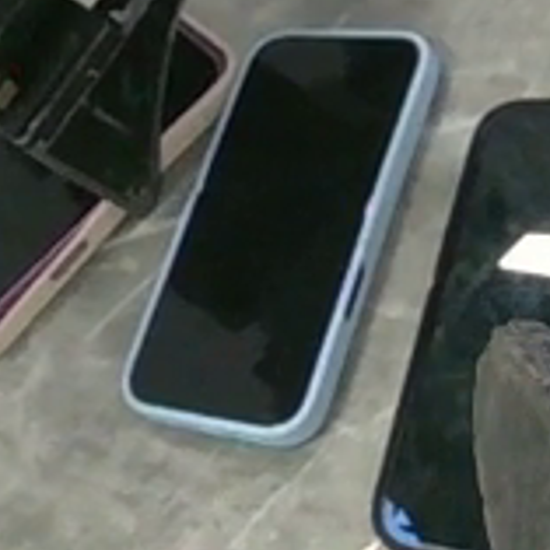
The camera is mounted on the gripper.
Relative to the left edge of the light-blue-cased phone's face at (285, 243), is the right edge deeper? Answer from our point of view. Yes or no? no
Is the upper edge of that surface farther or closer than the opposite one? farther
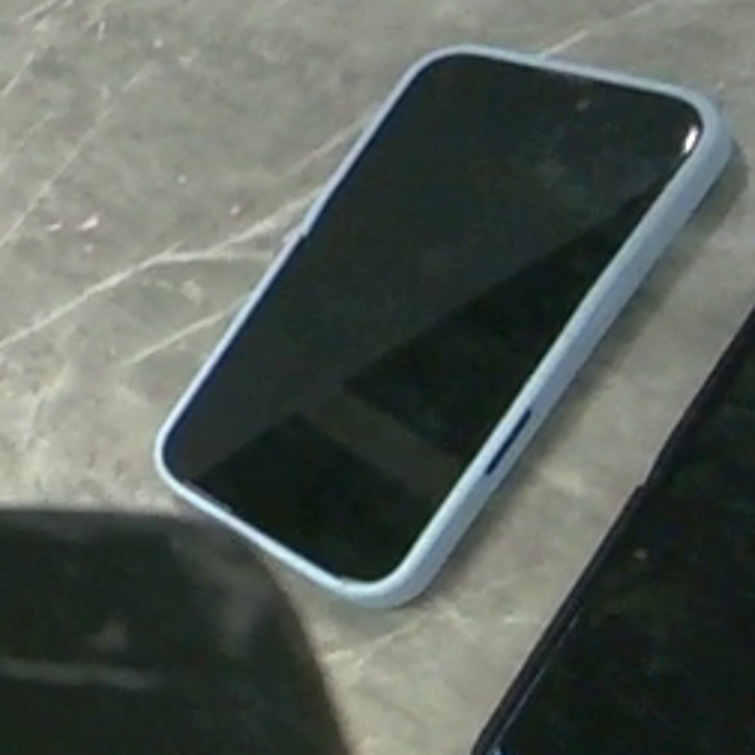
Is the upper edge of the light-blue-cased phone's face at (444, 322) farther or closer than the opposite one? farther
